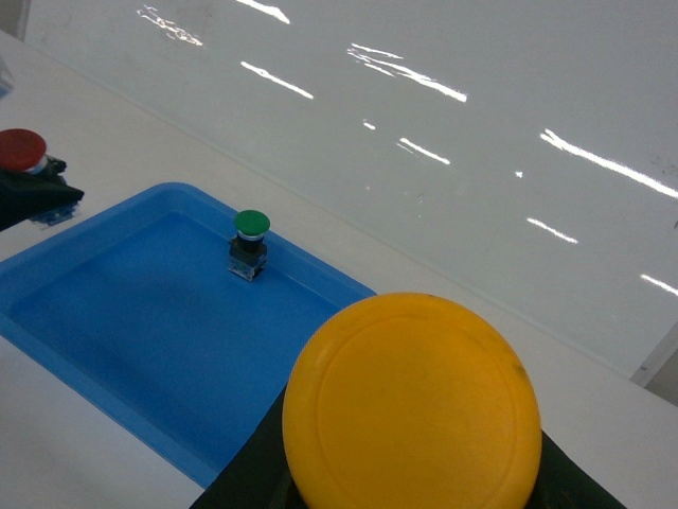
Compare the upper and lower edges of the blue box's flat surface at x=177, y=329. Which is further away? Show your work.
Normal (right, down, forward): [0.23, -0.73, -0.65]
Result: the upper edge
